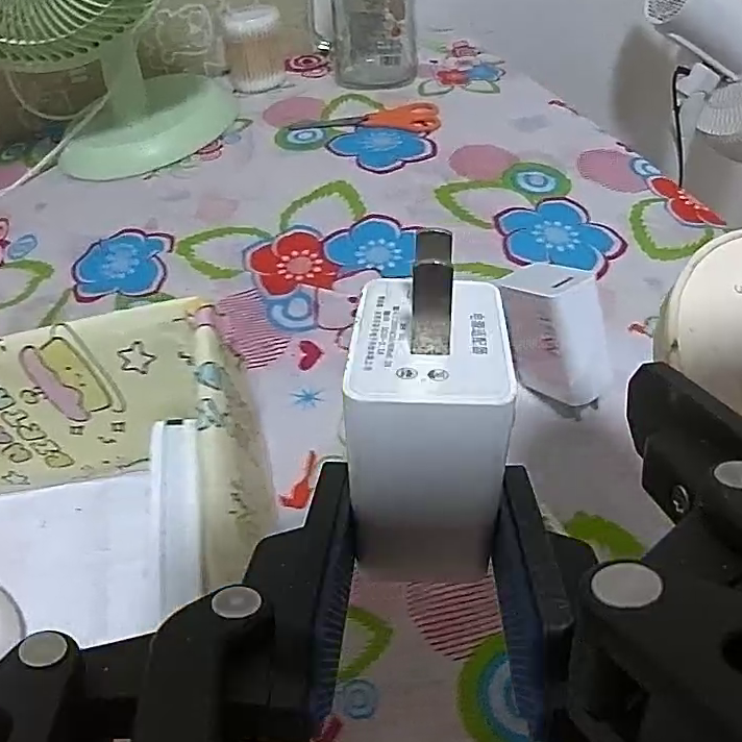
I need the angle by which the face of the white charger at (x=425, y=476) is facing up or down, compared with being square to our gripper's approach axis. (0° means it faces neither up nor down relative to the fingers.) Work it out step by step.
Normal (right, down, forward): x=-0.12, y=0.63, z=-0.77
Fingers: x=0.06, y=-0.35, z=0.94
Result: 19° down

